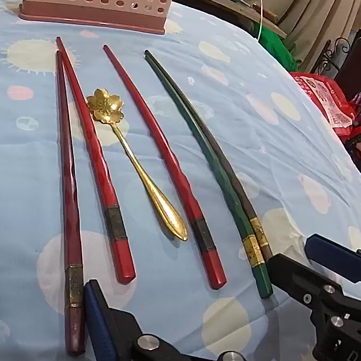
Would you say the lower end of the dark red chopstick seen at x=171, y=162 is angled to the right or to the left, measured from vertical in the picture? Right.
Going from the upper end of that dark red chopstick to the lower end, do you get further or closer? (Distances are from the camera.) Closer.
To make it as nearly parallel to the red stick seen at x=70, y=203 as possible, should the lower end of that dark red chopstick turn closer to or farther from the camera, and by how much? Turn it 5° closer to the camera.
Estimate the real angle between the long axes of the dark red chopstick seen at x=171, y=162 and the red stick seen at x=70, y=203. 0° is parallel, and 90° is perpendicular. 8°.
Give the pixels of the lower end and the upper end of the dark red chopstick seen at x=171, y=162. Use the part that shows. x=220, y=287 and x=103, y=45
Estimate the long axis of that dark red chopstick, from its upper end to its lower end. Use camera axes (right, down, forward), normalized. (0.37, 0.79, -0.48)
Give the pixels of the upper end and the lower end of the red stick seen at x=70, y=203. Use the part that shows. x=57, y=51 and x=75, y=355
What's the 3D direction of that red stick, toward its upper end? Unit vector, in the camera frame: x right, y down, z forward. (-0.26, -0.79, 0.55)
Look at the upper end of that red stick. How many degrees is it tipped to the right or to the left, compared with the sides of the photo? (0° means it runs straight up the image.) 3° left.
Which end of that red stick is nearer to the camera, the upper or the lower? Lower.
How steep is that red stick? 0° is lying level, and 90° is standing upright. 0°.
